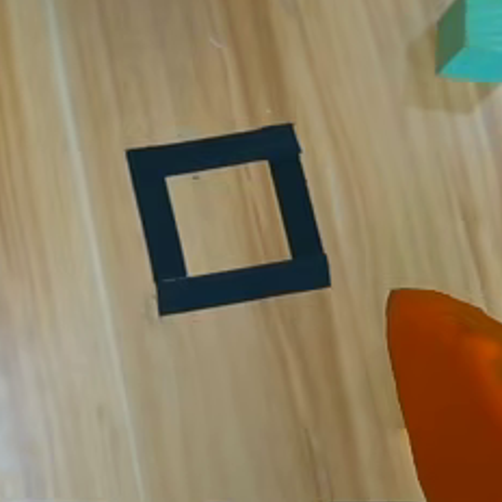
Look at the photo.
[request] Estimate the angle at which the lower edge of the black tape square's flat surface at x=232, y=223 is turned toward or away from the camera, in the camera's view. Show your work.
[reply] Normal (right, down, forward): [0.18, -0.23, -0.96]
Result: Toward by 15 degrees
